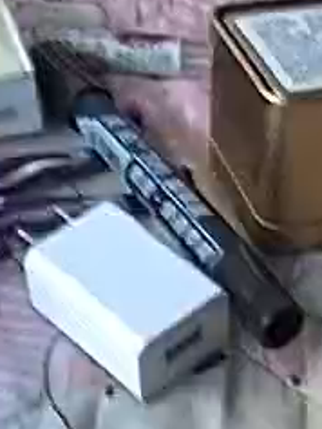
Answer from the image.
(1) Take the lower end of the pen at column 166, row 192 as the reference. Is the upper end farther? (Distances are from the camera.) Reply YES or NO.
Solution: YES
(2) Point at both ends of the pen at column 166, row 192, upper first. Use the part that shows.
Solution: column 32, row 52 and column 291, row 340
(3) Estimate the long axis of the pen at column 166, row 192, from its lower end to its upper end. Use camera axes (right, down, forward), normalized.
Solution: (-0.48, -0.55, 0.68)
